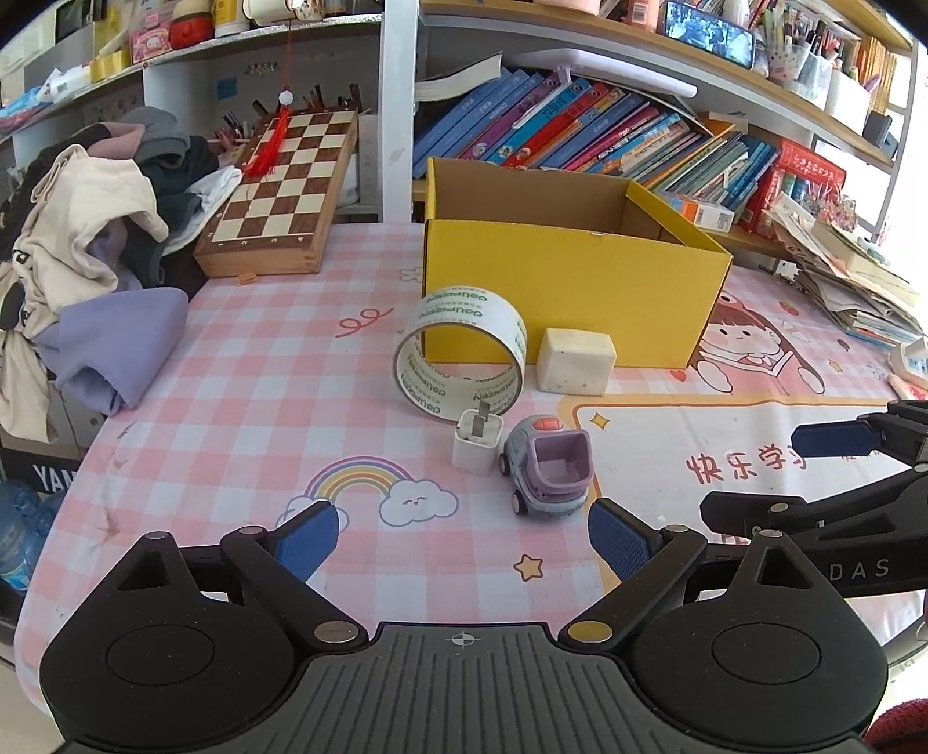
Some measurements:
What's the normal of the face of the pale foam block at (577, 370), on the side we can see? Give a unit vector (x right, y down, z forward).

[0.00, 0.58, -0.81]

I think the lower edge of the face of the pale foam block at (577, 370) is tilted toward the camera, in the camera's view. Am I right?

No

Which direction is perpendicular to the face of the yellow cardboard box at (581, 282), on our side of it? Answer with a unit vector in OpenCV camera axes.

[0.07, 0.65, -0.75]

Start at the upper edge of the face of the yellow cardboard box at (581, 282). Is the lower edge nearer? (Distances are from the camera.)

No

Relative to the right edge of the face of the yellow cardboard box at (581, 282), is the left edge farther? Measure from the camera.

No

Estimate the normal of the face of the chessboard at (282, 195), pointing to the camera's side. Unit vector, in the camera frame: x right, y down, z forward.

[0.08, -0.41, -0.91]

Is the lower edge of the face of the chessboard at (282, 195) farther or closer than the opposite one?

Closer

